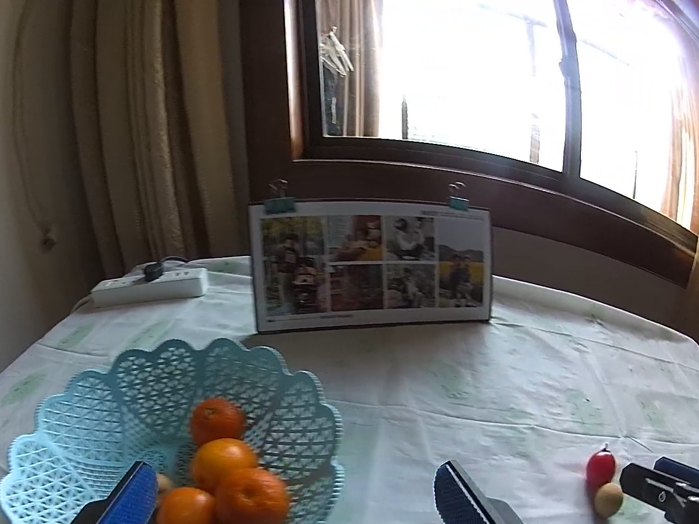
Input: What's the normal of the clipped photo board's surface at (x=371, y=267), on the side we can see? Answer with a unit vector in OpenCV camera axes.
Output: x=0.21, y=0.01, z=-0.98
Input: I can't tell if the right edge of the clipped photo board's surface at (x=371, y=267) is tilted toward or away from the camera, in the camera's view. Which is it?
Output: away
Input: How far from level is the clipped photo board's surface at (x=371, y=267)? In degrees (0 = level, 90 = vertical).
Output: 72 degrees
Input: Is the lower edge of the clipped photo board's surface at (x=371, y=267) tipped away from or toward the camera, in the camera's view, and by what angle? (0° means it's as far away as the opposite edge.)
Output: away by 2 degrees
